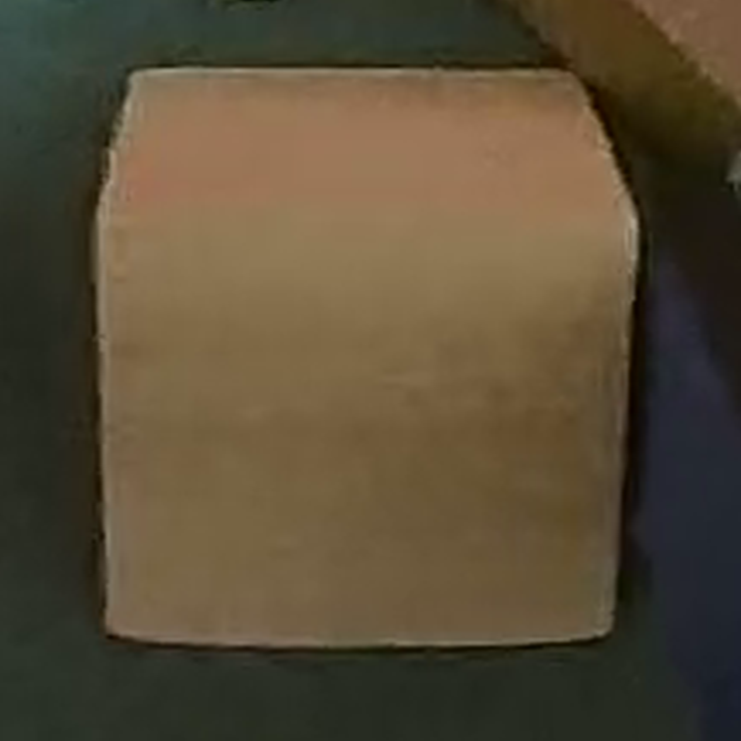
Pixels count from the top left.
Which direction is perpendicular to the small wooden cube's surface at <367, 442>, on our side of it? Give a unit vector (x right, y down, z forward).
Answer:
x=-0.03, y=0.45, z=-0.89
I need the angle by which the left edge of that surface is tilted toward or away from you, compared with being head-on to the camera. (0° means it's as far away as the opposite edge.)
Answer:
2° away from me.
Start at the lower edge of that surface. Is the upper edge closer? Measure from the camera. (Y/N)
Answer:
Y
